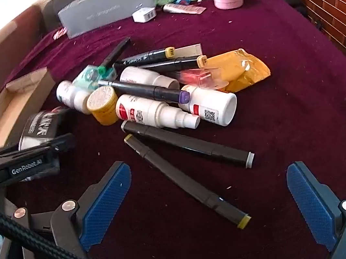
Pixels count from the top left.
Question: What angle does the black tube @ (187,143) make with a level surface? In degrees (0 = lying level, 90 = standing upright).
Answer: 0°

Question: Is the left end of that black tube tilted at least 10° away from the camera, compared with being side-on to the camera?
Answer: yep

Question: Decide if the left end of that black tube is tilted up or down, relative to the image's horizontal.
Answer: up

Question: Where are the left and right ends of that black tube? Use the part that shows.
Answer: (122,123) and (253,159)

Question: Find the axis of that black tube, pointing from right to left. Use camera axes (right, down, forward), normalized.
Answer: [-0.86, -0.23, 0.46]

